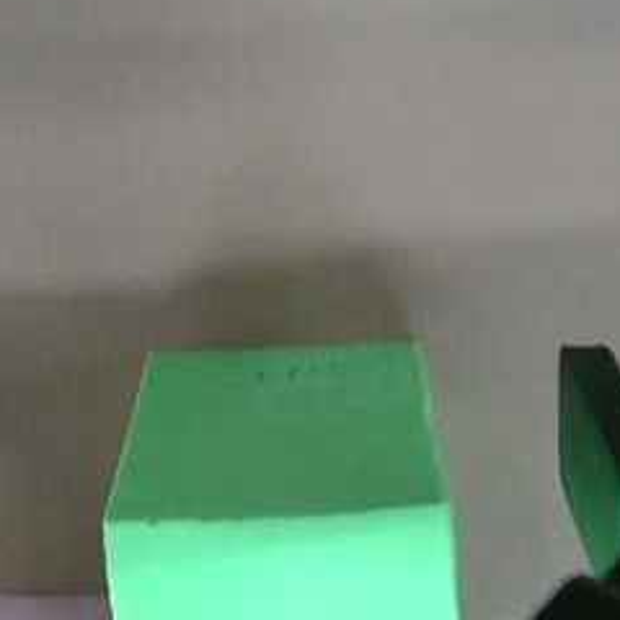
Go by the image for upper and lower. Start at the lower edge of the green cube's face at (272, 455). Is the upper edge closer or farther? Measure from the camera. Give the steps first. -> Normal (right, down, forward): [-0.03, -0.93, -0.36]
Result: farther
